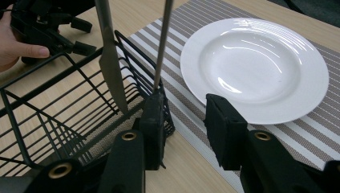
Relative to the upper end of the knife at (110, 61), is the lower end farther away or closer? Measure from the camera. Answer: Farther away.
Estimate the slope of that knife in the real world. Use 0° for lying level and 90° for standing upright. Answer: 70 deg.
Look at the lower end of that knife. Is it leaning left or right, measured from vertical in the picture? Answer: Right.
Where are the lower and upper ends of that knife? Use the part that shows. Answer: (120, 114) and (100, 0)
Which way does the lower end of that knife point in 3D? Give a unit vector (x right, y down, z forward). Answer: [-0.05, 0.77, 0.63]
